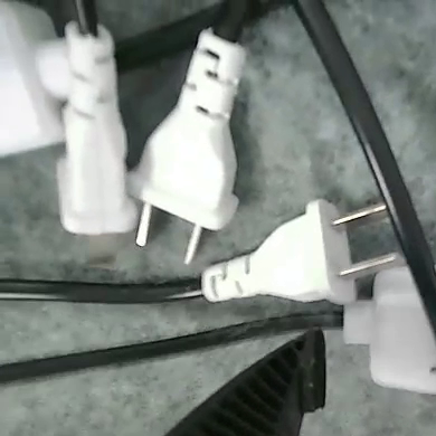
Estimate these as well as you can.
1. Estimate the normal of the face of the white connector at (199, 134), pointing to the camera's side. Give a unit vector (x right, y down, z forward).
[-0.10, 0.23, -0.97]
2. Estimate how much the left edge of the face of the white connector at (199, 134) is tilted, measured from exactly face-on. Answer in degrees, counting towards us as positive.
-7
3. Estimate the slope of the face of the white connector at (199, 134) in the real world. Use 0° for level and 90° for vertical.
13°
